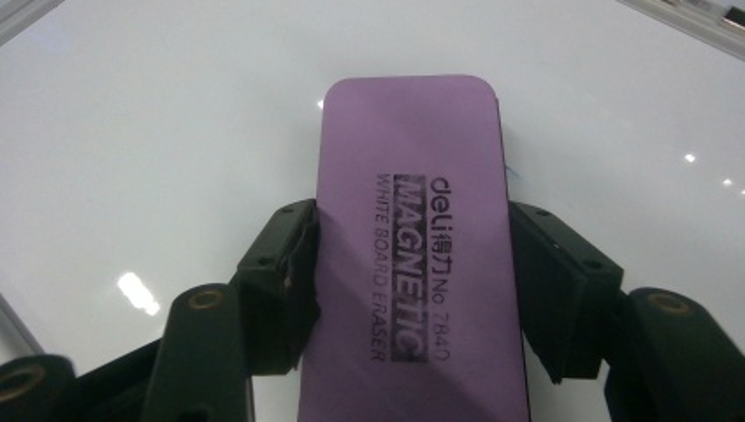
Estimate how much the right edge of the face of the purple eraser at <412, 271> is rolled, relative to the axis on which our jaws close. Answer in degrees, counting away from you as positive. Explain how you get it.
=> Normal (right, down, forward): x=-0.08, y=-0.26, z=-0.96
Line between the fingertips: x=1.00, y=0.01, z=0.01
Result: -5
